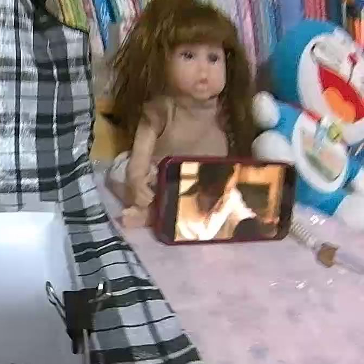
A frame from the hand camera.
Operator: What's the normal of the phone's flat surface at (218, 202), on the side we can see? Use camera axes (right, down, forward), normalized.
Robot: (0.42, 0.21, -0.88)
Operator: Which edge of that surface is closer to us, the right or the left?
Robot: The left edge.
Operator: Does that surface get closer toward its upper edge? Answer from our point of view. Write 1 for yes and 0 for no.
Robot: 1
